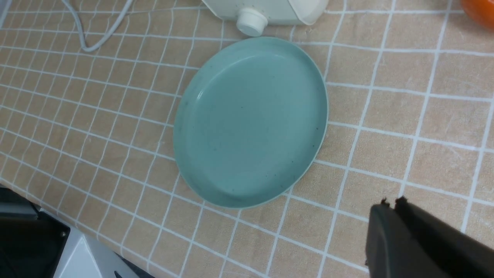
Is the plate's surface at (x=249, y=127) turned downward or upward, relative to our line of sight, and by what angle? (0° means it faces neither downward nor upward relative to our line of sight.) Up by 17°
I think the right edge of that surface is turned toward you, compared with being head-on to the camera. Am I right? Yep
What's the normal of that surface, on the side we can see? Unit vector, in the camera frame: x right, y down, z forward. (-0.51, -0.22, -0.83)
